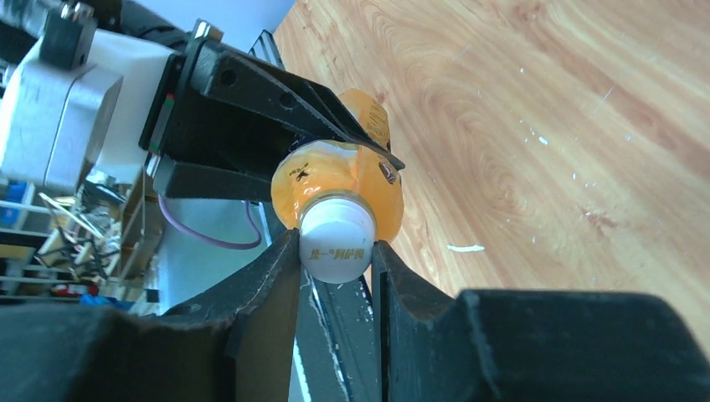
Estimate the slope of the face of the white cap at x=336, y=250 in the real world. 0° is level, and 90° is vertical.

54°.

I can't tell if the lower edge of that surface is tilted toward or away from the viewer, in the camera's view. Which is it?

Away.

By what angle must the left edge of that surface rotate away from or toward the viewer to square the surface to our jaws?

0°.

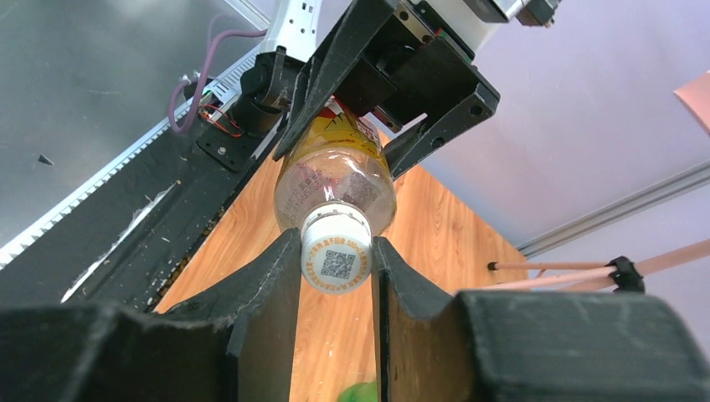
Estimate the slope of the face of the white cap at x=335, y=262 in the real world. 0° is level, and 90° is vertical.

62°.

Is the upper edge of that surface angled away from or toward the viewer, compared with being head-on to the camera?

Toward.

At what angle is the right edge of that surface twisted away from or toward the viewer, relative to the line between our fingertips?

6° away.

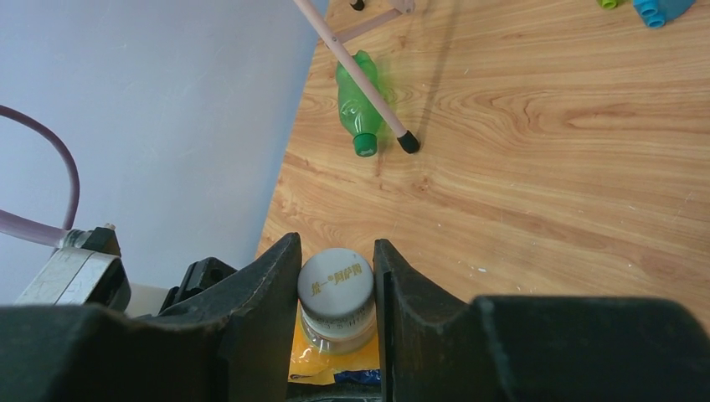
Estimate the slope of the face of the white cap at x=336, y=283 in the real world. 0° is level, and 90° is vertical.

53°.

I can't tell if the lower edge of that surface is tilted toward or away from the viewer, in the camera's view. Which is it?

Toward.

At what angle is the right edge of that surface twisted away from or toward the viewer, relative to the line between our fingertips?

0°.

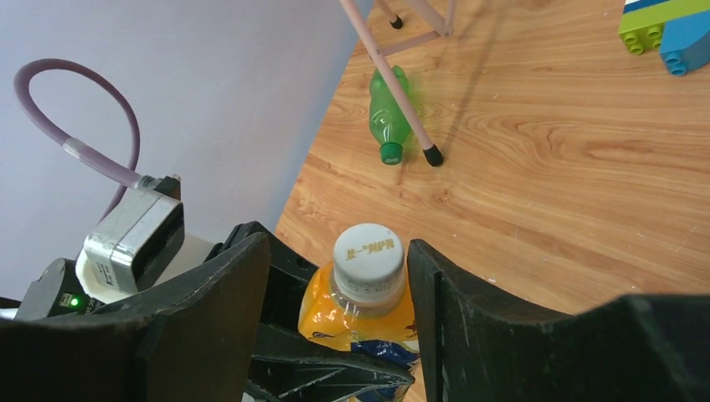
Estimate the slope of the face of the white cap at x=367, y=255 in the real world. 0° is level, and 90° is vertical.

46°.

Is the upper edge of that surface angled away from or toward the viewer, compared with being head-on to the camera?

Away.

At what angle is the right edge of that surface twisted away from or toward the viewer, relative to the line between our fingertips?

4° toward.

